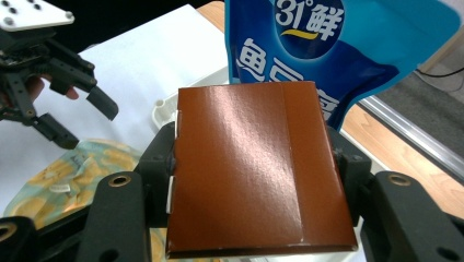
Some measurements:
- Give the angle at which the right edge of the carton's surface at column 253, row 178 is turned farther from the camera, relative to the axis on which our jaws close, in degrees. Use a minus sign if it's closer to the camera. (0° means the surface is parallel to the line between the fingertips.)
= -2
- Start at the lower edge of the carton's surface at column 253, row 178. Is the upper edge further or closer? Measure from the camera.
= further
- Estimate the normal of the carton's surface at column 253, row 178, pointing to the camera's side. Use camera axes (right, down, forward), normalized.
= (-0.02, -0.48, -0.88)
